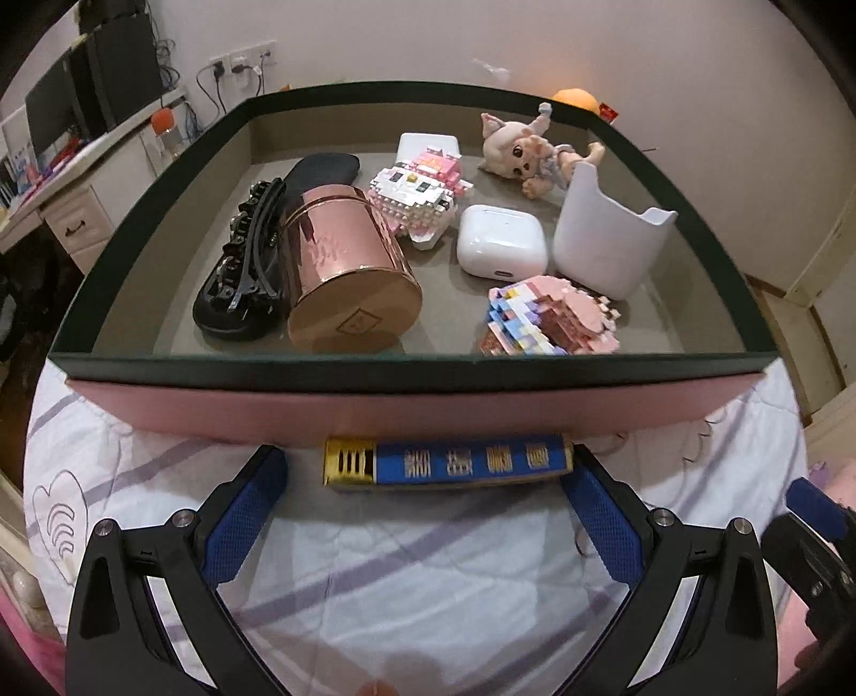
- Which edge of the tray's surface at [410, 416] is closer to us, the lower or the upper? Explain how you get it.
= Normal (right, down, forward): (0.05, 0.83, -0.55)
Result: The upper edge
